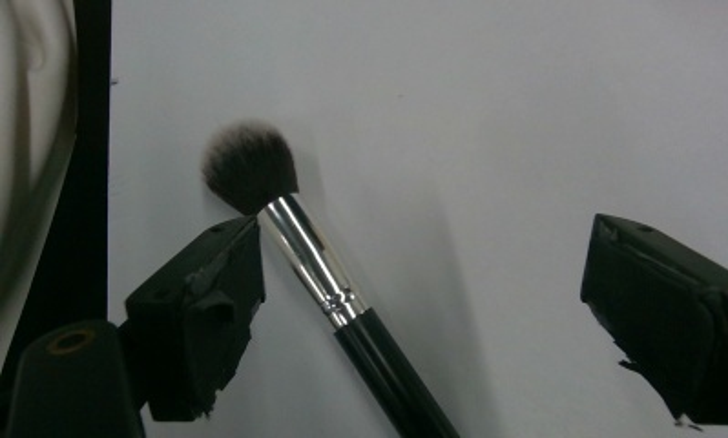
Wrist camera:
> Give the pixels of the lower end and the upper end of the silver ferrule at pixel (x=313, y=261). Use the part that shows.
(x=353, y=320) and (x=273, y=202)
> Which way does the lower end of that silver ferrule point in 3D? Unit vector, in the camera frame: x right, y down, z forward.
[0.57, 0.81, -0.15]
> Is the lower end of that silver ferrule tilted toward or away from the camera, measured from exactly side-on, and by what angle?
8 deg toward.
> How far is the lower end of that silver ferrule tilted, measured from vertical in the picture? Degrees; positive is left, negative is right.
-34
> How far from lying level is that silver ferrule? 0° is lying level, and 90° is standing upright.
5 deg.
